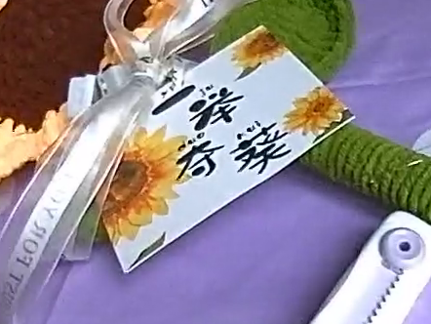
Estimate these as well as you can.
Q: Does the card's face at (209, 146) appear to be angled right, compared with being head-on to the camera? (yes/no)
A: no
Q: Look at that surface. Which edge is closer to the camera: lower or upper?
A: lower
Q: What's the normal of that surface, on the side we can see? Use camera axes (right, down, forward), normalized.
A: x=-0.42, y=-0.60, z=-0.69
